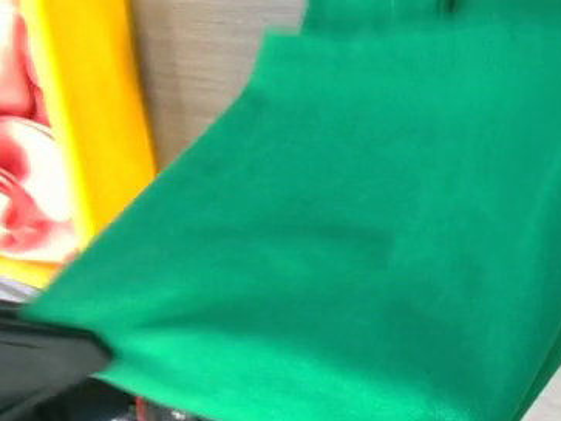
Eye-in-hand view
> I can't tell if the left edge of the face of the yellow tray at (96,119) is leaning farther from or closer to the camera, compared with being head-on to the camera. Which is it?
closer
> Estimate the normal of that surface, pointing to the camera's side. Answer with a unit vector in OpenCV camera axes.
x=0.81, y=0.07, z=-0.58
